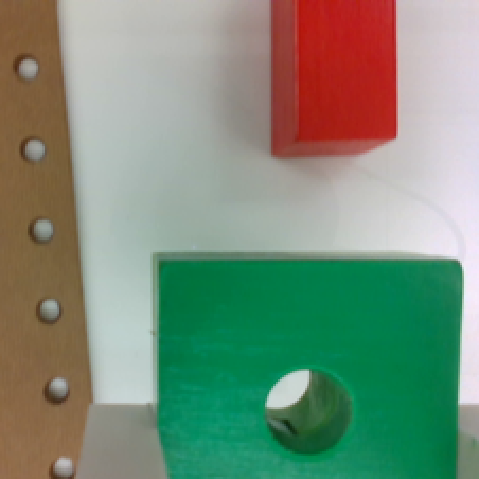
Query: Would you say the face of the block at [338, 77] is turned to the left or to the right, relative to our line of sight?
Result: to the right
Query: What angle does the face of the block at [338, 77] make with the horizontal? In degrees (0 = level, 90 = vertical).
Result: 2 degrees
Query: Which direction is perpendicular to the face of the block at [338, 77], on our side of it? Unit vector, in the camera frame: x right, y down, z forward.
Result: (0.16, 0.02, -0.99)
